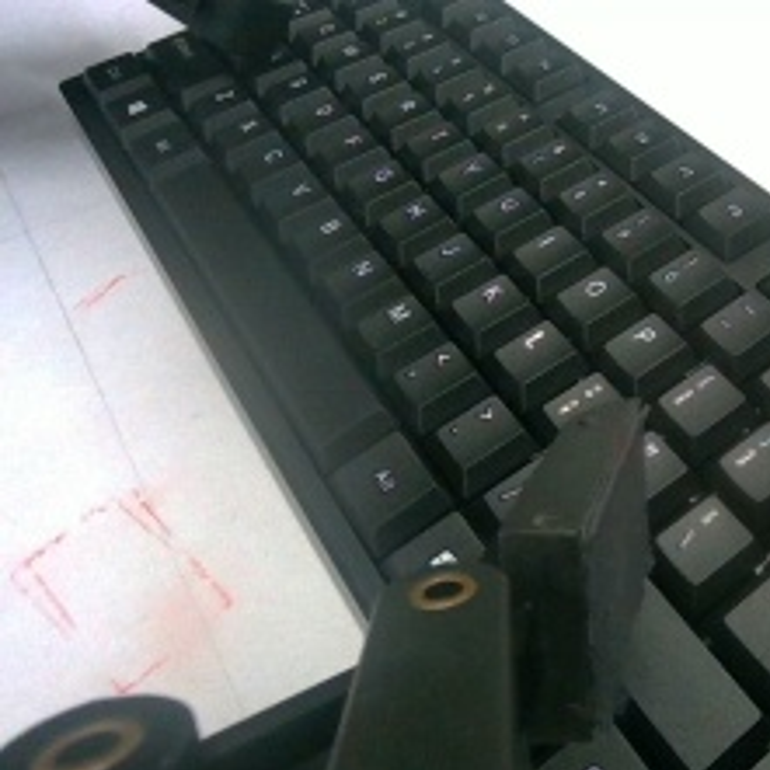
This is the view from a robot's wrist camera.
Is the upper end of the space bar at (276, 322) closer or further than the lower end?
further
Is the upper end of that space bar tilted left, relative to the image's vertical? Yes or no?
yes
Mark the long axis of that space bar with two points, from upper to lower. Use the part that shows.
(178, 171) and (361, 454)
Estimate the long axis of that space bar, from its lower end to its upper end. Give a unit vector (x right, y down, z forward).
[-0.39, -0.60, 0.70]
